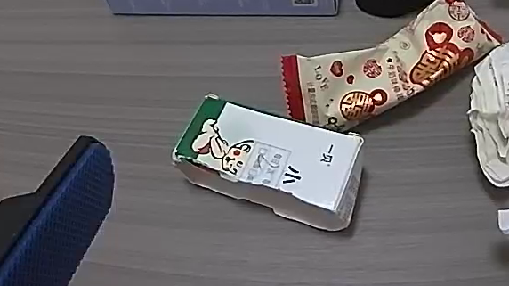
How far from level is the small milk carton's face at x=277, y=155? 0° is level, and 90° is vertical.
5°
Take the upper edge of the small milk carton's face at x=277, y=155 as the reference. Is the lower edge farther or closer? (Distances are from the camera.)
closer
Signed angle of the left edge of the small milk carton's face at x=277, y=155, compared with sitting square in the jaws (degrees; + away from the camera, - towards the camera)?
7
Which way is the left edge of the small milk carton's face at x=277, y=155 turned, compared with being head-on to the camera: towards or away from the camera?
away from the camera
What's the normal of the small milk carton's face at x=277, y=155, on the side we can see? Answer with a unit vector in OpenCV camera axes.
x=-0.22, y=-0.45, z=-0.87
